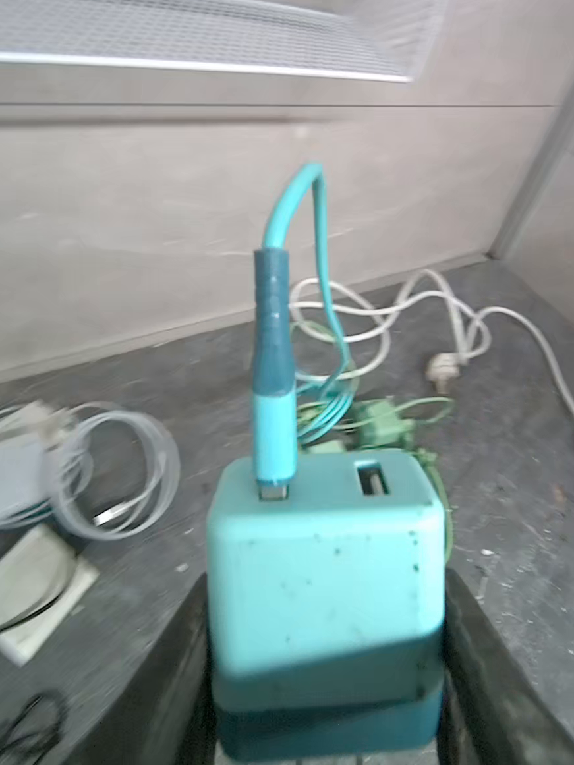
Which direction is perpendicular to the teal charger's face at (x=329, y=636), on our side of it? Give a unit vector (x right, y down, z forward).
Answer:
[-0.03, 0.17, -0.99]
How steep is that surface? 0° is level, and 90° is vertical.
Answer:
50°
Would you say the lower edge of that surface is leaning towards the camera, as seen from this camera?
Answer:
Nope
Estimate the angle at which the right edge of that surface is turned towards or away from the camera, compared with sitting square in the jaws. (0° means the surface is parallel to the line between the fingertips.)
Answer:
Away by 4°
